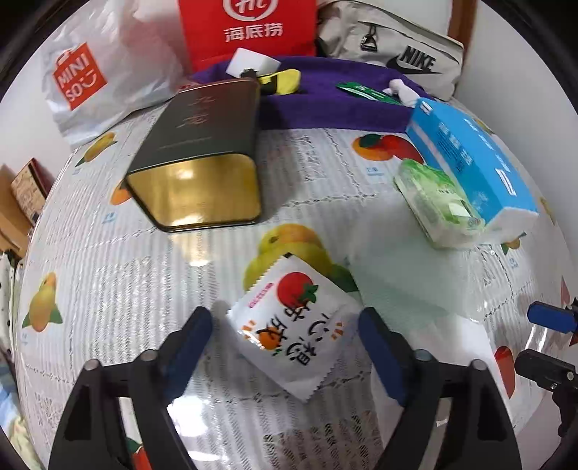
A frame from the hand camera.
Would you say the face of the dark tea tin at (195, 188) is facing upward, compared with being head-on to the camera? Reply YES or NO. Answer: NO
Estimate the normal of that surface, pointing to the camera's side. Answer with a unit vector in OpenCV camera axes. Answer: x=0.09, y=0.86, z=-0.51
